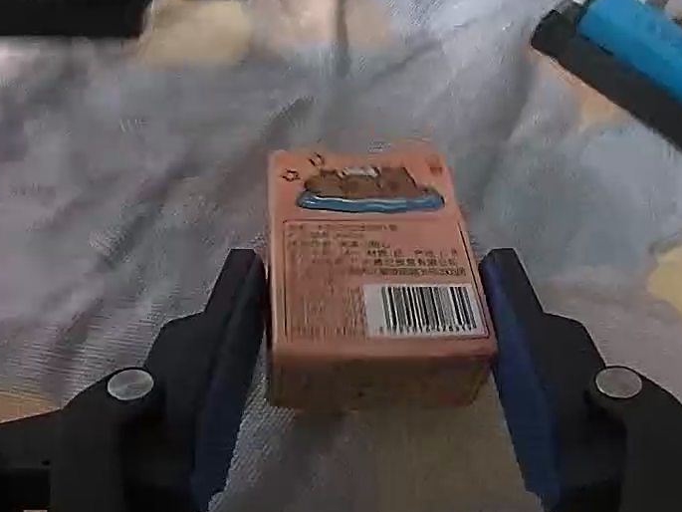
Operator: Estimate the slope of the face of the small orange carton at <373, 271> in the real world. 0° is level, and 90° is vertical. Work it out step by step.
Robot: Normal (right, down, forward): [0.04, -0.60, -0.80]
Up: [0.11, -0.45, -0.89]
Result: 11 degrees
